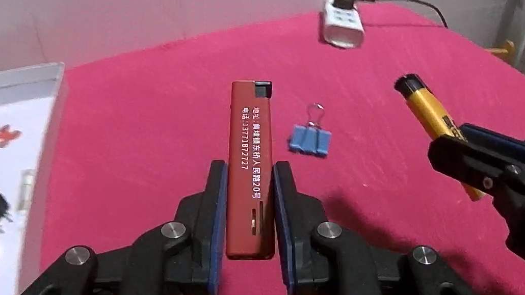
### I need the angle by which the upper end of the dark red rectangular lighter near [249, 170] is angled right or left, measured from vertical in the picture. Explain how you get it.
Ends: upper [250, 81]; lower [248, 259]
Result: 1 deg right

